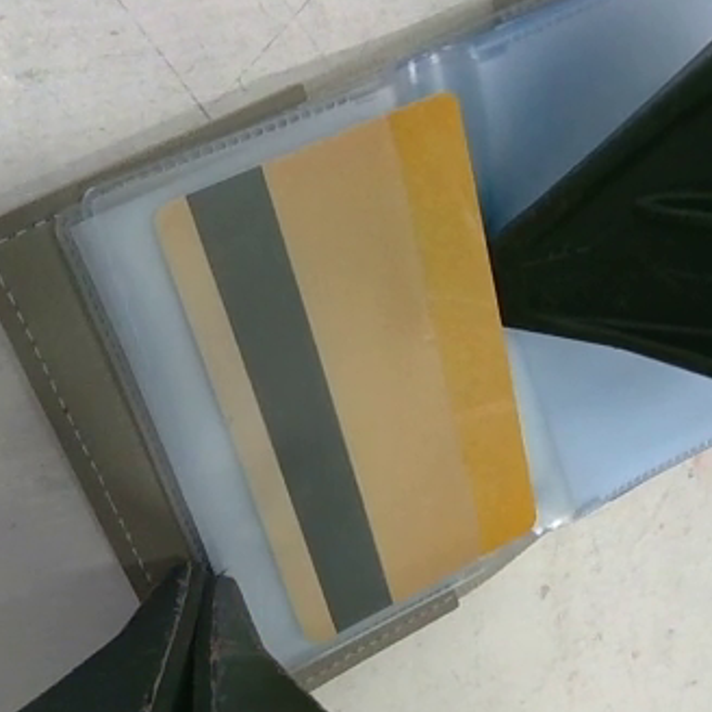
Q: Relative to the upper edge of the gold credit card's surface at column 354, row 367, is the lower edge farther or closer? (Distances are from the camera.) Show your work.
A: Normal (right, down, forward): (0.40, 0.15, -0.90)
Result: farther
